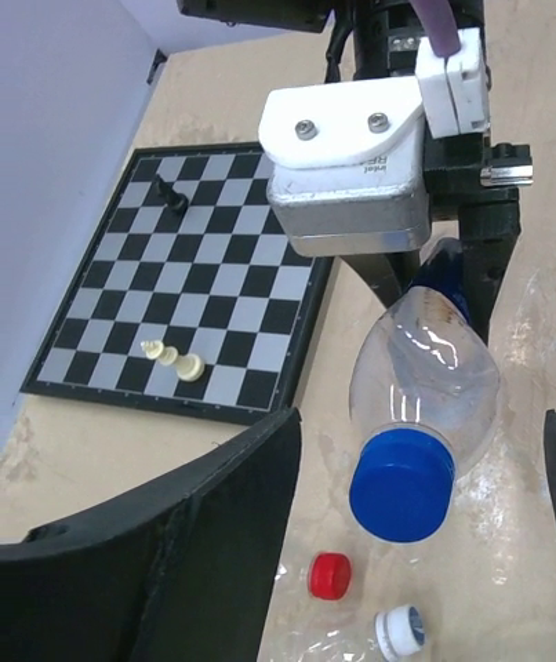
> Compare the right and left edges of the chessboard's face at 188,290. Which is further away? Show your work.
Normal (right, down, forward): [-0.51, -0.39, -0.76]
Result: the left edge
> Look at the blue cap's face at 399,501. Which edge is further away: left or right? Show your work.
Normal (right, down, forward): [-0.34, 0.37, -0.87]
Result: the left edge
